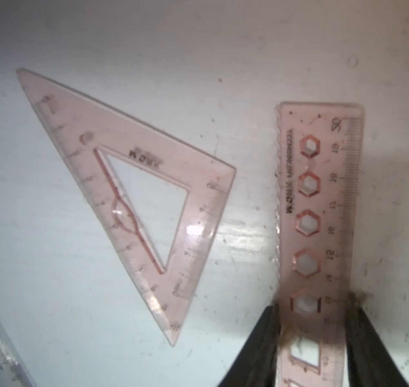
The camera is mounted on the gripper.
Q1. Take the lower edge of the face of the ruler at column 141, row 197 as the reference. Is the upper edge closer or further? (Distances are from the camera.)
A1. Closer.

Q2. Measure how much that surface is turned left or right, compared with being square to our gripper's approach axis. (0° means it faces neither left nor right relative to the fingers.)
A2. Left by 3°.

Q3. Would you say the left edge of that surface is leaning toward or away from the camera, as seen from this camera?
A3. Away.

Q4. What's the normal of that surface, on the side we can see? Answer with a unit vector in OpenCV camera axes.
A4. [-0.48, 0.22, -0.85]

